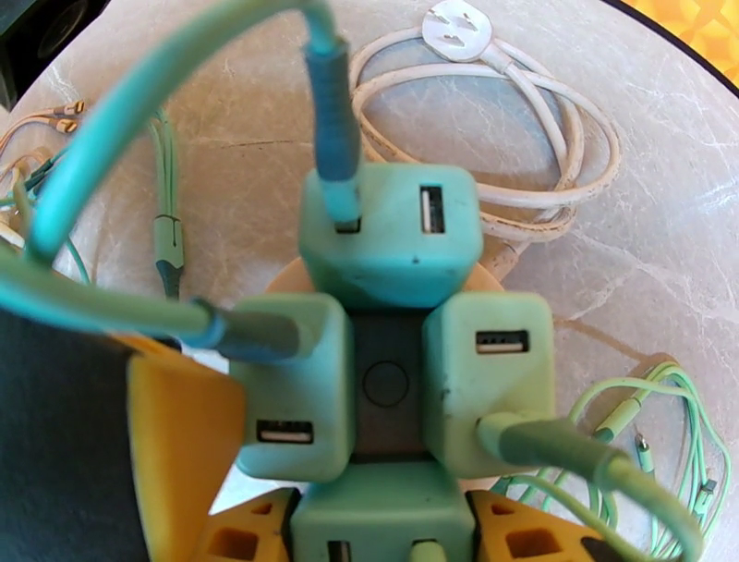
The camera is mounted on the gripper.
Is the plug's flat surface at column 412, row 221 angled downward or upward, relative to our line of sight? Up.
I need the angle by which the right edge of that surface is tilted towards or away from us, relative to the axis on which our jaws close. Away by 1 deg.
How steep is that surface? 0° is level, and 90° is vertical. 4 deg.
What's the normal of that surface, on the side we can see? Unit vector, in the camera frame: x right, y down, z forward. [-0.02, -0.26, -0.96]
